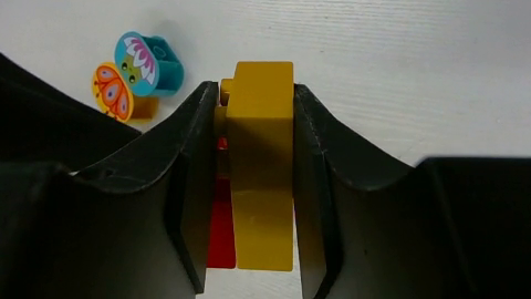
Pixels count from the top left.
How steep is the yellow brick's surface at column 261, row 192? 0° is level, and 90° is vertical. 40 deg
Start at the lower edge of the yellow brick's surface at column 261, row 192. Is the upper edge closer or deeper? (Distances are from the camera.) Closer
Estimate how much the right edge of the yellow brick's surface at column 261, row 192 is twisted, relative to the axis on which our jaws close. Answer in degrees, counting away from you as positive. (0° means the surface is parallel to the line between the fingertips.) -3
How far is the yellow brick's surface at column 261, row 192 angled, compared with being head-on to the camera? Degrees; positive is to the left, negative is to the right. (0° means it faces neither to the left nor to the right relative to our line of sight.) 4
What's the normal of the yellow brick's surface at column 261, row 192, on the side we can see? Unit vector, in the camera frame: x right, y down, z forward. x=-0.04, y=0.59, z=-0.81
